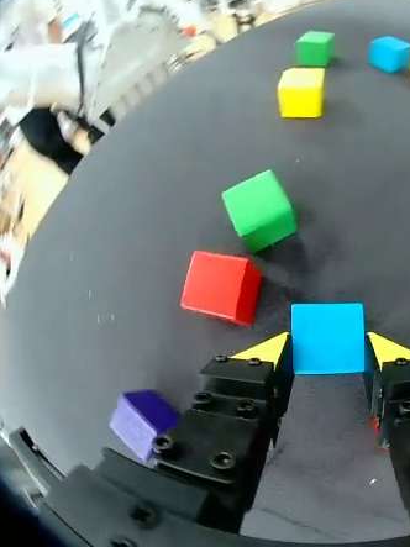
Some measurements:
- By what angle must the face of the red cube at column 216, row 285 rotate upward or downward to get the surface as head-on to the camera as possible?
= Turn it downward by 13 deg
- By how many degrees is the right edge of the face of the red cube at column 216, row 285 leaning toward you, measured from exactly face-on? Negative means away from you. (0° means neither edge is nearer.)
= 24
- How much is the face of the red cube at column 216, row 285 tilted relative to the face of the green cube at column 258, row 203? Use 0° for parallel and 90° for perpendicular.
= 1 deg
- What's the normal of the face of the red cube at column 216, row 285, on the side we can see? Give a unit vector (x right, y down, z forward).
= [-0.43, -0.26, -0.86]
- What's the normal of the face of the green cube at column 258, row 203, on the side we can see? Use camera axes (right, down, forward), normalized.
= [-0.43, -0.24, -0.87]
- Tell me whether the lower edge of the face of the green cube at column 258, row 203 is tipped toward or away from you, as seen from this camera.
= Toward me
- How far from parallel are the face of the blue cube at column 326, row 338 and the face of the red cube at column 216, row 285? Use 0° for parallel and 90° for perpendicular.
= 2 deg
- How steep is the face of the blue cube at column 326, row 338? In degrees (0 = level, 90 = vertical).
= 2 deg
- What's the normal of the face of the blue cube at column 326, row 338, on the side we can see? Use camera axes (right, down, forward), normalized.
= [-0.41, -0.28, -0.87]
